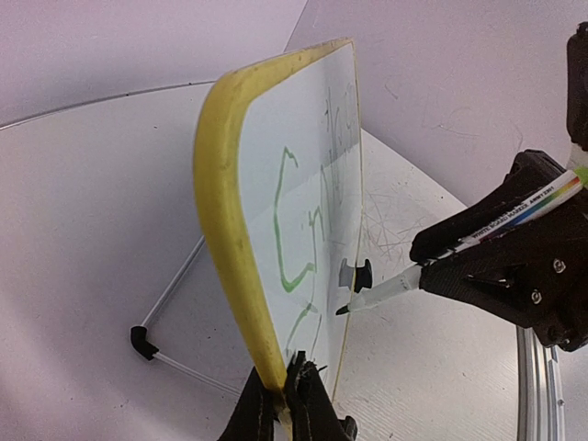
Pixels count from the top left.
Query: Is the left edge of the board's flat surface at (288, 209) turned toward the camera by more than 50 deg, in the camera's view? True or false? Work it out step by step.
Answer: Normal (right, down, forward): x=0.96, y=0.02, z=-0.28
Result: true
